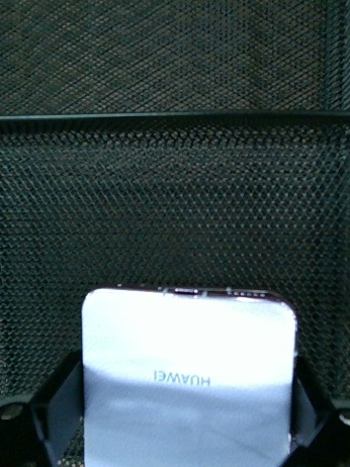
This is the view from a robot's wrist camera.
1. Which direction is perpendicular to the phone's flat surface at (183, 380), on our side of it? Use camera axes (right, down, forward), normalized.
x=-0.22, y=0.13, z=-0.97
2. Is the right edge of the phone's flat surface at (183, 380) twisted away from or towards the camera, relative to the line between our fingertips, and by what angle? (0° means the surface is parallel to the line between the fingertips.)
towards by 7 degrees
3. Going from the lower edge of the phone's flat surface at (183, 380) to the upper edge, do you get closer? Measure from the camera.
yep
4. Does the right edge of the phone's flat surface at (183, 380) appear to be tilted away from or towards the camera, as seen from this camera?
towards
